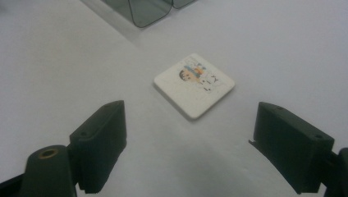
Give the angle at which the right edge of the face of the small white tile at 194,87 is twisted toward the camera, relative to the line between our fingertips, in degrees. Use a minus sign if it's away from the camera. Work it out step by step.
Normal (right, down, forward): (0.00, -0.54, -0.84)
Line between the fingertips: (1.00, 0.01, 0.01)
Result: 1

